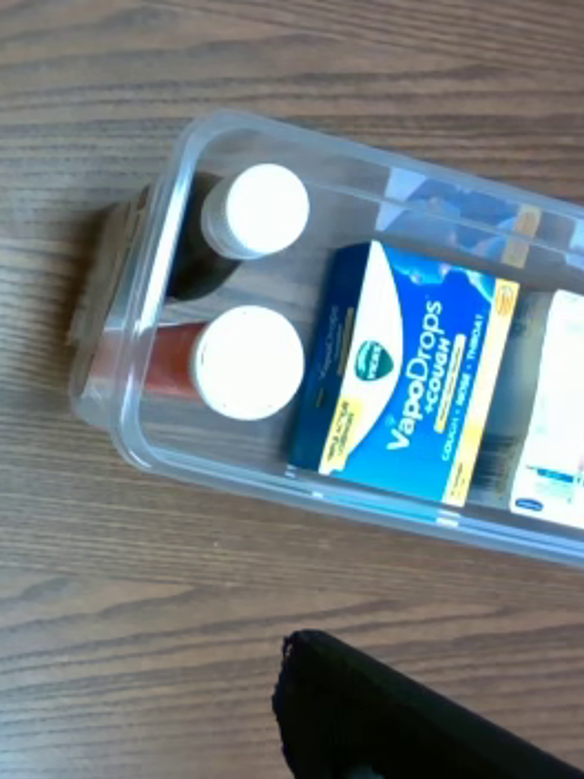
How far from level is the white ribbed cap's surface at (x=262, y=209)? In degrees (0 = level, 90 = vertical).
1 degree

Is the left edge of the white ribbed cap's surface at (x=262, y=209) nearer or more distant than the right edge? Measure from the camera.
Nearer

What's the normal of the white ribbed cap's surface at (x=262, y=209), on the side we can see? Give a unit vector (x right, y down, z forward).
[0.54, 0.06, -0.84]

